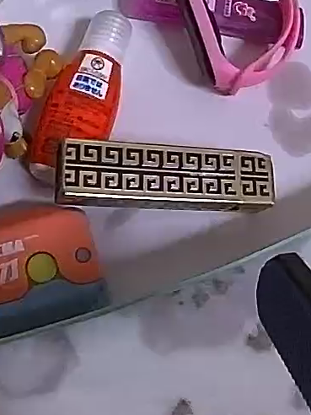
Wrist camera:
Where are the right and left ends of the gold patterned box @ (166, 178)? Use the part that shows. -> (277, 183) and (54, 170)
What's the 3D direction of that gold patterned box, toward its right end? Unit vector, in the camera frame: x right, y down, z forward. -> (0.95, 0.05, 0.29)
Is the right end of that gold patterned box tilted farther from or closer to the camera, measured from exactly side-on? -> Farther
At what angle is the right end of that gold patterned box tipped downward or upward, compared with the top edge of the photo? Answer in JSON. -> {"direction": "down", "degrees": 3}
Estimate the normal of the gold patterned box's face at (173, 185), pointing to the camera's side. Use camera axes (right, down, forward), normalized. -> (0.29, -0.11, -0.95)
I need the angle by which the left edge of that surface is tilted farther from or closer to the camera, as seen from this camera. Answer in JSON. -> {"direction": "closer", "degrees": 19}
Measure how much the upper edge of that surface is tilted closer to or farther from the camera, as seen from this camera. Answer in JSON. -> {"direction": "farther", "degrees": 9}
